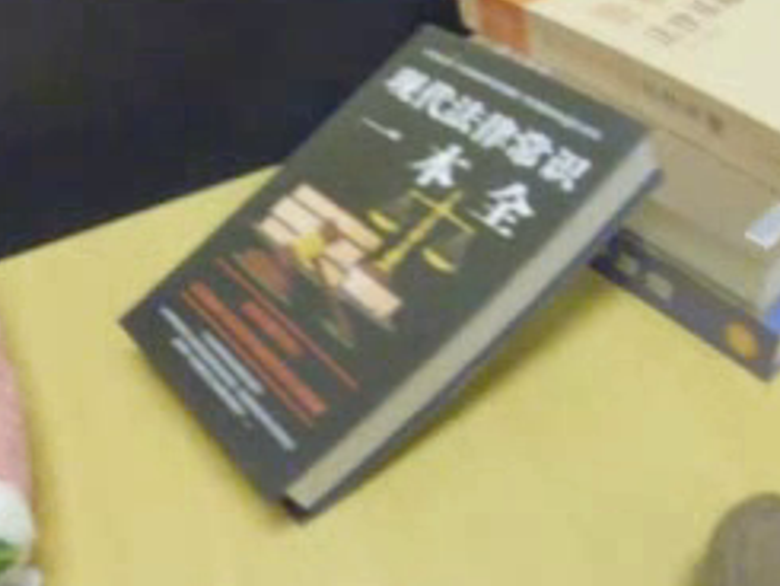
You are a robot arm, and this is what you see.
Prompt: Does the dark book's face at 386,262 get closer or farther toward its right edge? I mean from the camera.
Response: Closer

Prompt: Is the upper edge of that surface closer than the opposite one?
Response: No

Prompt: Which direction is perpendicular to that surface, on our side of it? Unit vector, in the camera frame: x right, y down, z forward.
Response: [-0.36, -0.44, -0.82]

